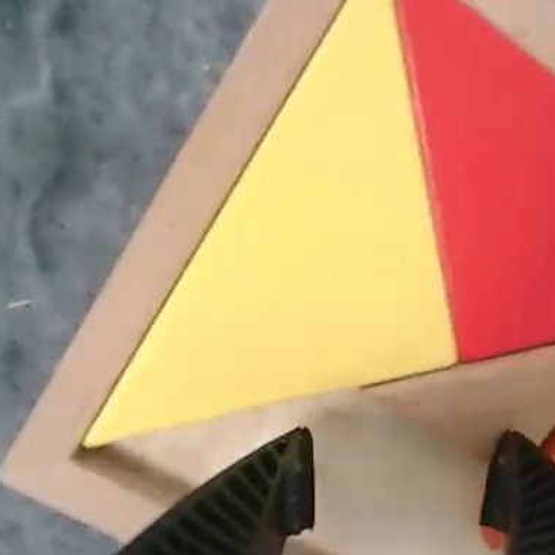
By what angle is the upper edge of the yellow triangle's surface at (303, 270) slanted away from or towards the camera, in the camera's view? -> 7 degrees towards the camera
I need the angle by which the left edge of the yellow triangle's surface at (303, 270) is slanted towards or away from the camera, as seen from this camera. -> 0 degrees
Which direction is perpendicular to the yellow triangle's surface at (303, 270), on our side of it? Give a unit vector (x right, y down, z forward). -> [-0.04, 0.13, -0.99]
